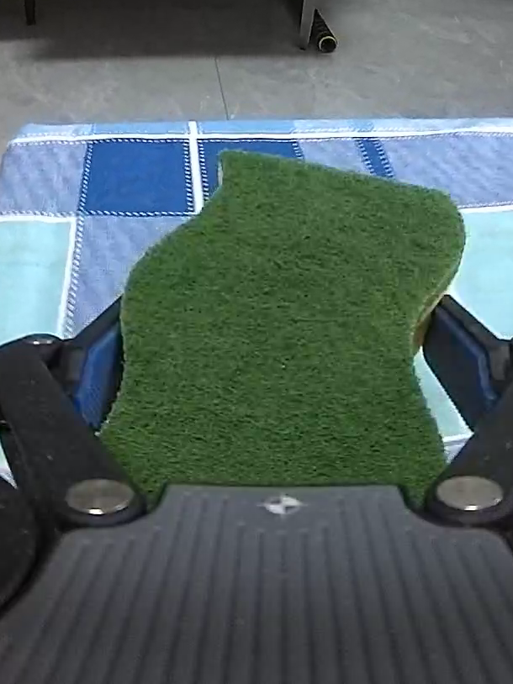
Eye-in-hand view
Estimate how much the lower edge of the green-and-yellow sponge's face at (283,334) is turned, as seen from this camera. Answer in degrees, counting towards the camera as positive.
35

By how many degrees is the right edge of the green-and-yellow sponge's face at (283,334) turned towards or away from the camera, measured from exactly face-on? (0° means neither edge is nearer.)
2 deg away

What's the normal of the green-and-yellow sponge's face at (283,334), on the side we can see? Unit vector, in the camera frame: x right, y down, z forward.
x=0.00, y=-0.57, z=-0.82

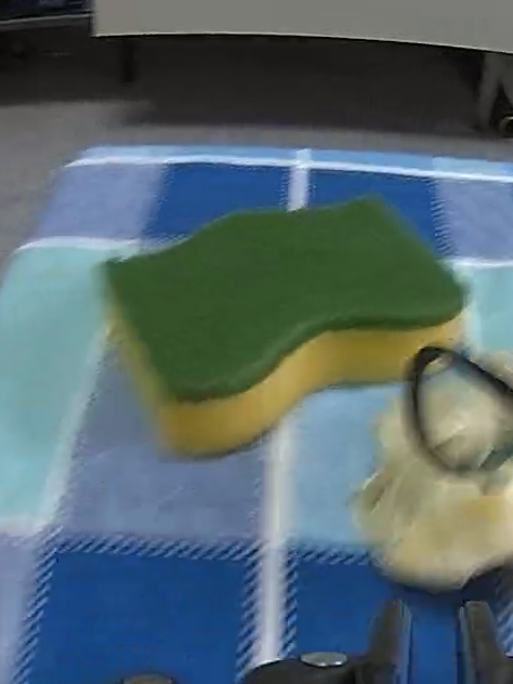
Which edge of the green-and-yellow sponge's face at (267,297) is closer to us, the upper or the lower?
lower

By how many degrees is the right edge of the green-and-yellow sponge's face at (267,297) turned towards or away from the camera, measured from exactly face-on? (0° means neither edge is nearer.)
2 deg away

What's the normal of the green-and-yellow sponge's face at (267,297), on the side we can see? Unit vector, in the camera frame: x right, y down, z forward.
x=0.01, y=-0.74, z=-0.68

